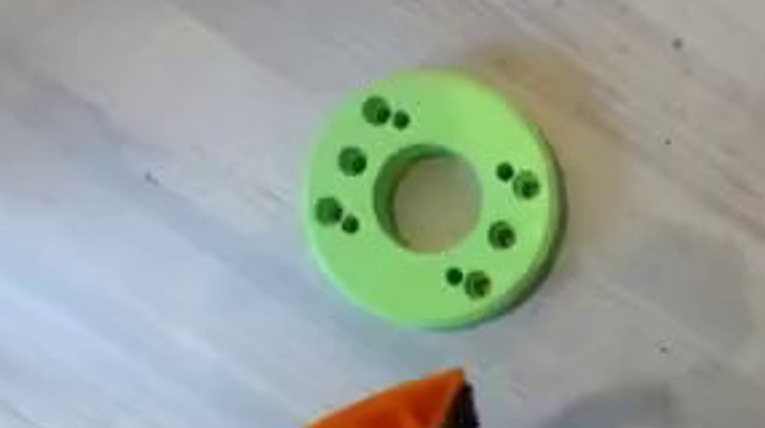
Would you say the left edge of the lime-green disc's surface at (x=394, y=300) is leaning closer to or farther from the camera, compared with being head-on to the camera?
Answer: Farther
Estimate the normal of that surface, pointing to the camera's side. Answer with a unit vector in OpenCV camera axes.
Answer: (-0.27, -0.16, -0.95)
